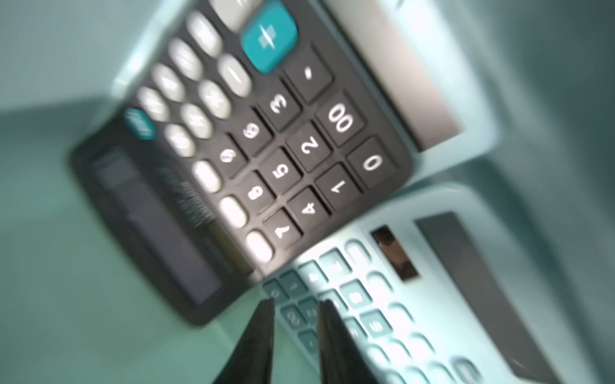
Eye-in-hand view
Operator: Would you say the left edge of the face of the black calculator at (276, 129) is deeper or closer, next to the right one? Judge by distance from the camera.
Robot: Deeper.
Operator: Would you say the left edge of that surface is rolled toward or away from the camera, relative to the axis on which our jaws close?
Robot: Away from the camera.
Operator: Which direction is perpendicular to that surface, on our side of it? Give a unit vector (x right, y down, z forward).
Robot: (-0.20, 0.28, -0.94)
